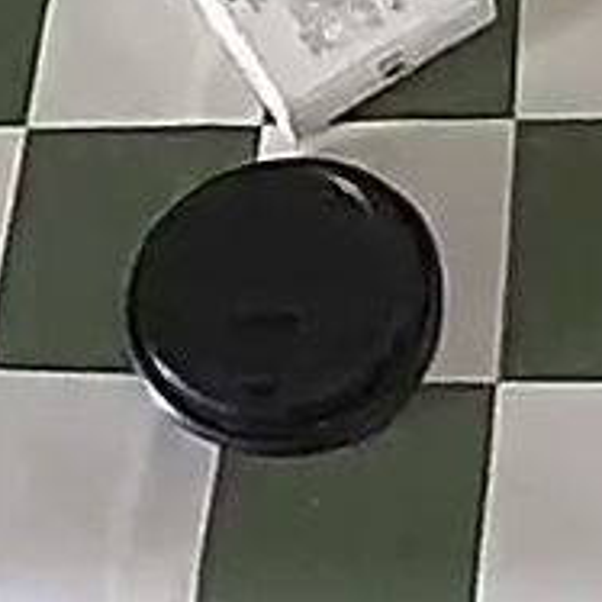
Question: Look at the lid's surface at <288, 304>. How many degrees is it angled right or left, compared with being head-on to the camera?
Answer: Left by 12 degrees.

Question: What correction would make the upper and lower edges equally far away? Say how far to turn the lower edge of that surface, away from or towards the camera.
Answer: Turn it away from the camera by 23 degrees.

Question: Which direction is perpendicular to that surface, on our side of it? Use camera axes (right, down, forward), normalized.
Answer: (-0.19, -0.39, -0.90)

